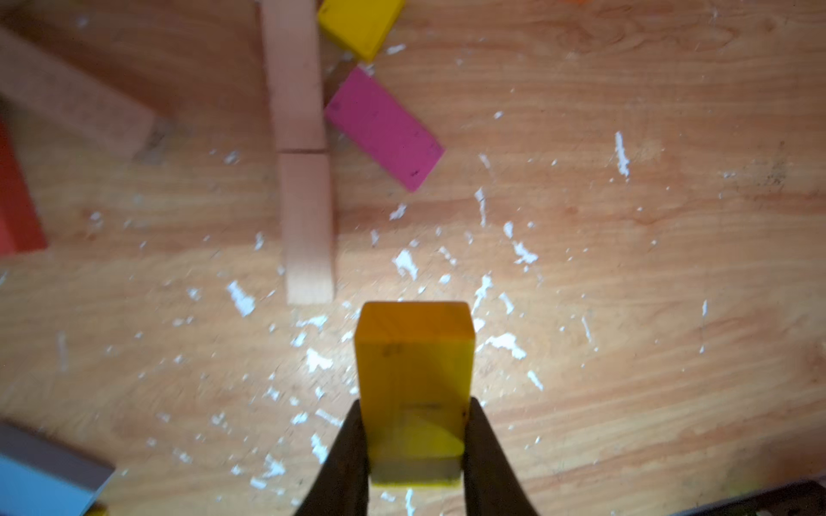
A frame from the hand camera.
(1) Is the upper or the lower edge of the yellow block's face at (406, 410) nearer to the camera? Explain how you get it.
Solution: Normal (right, down, forward): (0.01, 0.40, -0.92)
Result: the upper edge
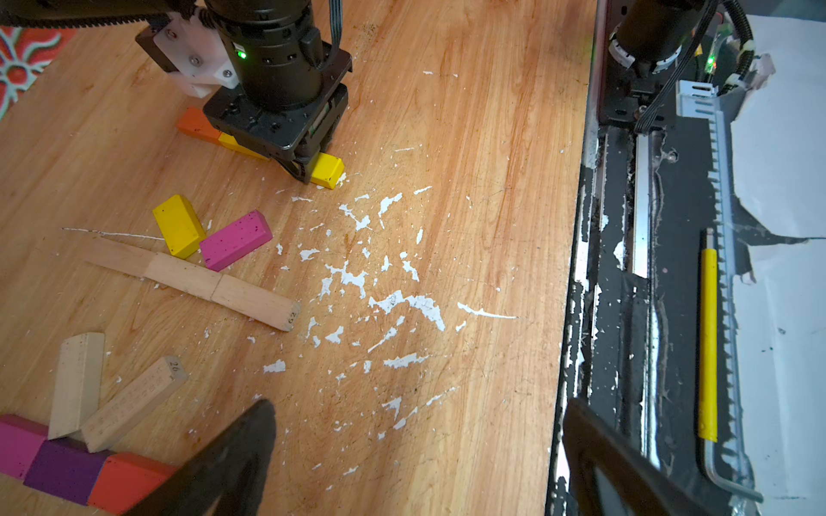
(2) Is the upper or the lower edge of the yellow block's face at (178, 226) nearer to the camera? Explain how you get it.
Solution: Normal (right, down, forward): (-0.09, -0.29, -0.95)
Result: the lower edge
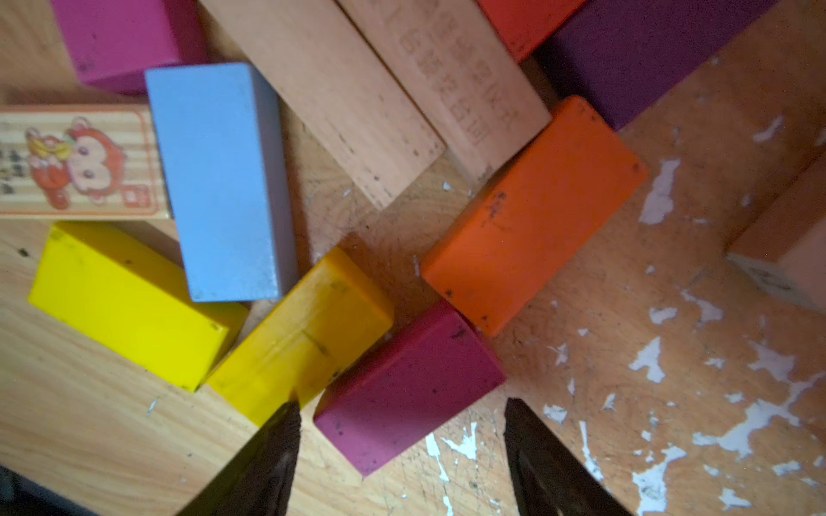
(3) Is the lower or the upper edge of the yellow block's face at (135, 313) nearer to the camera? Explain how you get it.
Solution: Normal (right, down, forward): (-0.01, 0.26, -0.97)
Result: the upper edge
